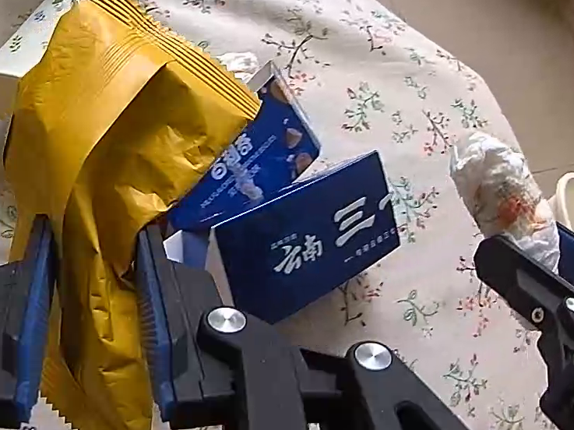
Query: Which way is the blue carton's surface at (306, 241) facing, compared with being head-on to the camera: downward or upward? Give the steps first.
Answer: Normal (right, down, forward): [0.56, 0.11, -0.82]
Result: down
